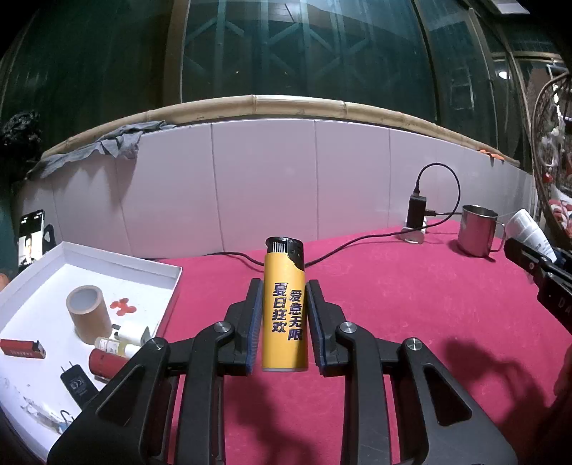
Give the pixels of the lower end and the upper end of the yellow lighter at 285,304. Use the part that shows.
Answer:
285,372 and 284,236
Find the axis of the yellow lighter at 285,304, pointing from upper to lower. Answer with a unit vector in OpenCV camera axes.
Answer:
x=0.01, y=0.82, z=-0.57
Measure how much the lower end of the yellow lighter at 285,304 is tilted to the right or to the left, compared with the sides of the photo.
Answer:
1 degree right
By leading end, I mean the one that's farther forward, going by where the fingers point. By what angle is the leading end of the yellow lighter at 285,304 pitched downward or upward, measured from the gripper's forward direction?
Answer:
40 degrees up
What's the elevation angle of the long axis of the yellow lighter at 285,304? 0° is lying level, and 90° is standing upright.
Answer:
35 degrees
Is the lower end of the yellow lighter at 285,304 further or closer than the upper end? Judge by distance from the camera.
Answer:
closer
